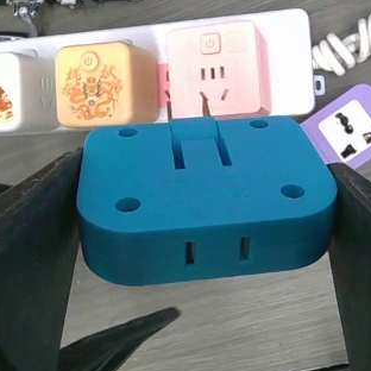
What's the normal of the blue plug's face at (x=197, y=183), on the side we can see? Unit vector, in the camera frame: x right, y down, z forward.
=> x=-0.02, y=-0.80, z=-0.60
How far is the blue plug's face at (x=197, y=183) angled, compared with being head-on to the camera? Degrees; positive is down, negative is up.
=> -54
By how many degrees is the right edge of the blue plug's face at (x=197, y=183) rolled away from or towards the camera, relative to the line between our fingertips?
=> 0 degrees
